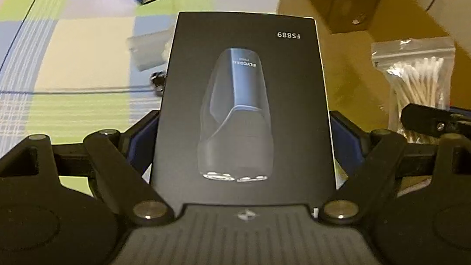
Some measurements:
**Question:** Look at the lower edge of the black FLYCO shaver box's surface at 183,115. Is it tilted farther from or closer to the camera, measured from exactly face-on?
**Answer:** Closer.

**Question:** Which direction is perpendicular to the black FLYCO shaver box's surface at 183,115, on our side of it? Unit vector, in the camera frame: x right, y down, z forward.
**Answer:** [0.02, -0.41, -0.91]

